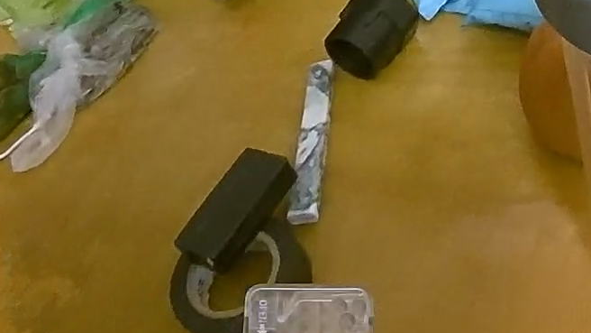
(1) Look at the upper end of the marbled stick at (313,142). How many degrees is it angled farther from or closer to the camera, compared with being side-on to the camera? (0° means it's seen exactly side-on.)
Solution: Farther by 42 deg.
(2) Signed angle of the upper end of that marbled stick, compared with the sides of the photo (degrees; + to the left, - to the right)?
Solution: -7
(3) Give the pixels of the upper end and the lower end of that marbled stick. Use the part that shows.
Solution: (323,59) and (302,225)
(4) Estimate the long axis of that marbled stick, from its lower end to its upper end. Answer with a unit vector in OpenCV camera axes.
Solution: [0.11, -0.77, 0.63]
